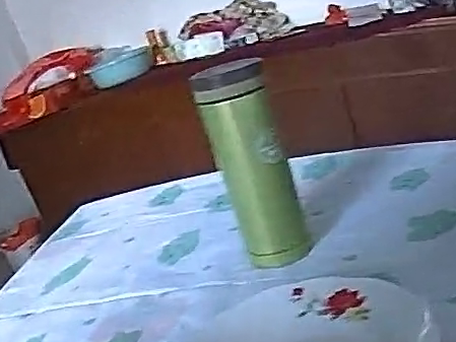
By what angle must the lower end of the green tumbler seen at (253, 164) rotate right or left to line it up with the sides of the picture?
turn it left by 20°

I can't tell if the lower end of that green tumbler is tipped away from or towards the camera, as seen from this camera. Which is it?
away

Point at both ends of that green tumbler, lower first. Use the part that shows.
(289, 263) and (216, 66)

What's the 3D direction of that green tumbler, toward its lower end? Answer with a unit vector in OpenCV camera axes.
x=0.34, y=0.90, z=0.29

